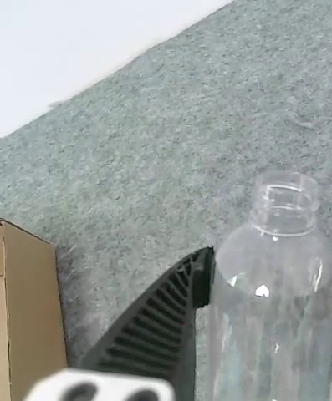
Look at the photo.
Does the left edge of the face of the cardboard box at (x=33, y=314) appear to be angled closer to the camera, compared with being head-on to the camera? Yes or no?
yes

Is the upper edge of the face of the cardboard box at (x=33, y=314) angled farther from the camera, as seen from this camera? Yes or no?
yes

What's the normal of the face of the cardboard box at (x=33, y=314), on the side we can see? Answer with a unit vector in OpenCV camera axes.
(0.87, -0.46, -0.19)

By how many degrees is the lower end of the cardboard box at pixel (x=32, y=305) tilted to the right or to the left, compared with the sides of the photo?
right by 1°

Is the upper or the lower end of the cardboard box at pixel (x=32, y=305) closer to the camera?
lower

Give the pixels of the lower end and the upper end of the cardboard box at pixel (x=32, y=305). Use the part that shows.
(x=35, y=397) and (x=30, y=218)

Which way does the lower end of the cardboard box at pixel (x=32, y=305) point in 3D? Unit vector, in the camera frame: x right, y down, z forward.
(0.21, 0.70, -0.69)

